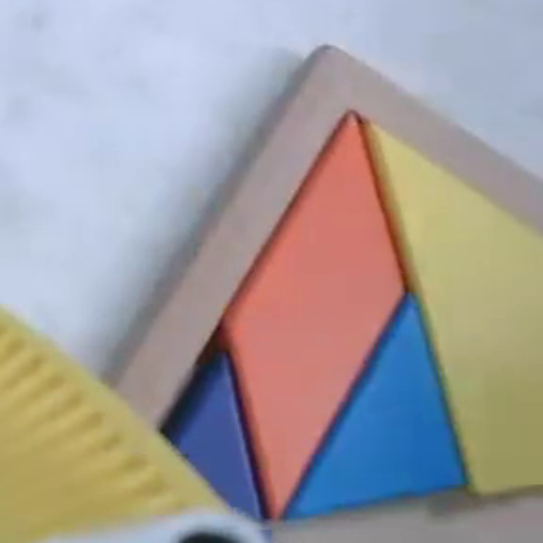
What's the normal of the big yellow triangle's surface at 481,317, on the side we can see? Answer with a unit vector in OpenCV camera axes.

[0.40, -0.08, -0.91]

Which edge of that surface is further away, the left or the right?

Right.

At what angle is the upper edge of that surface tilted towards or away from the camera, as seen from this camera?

3 degrees away.

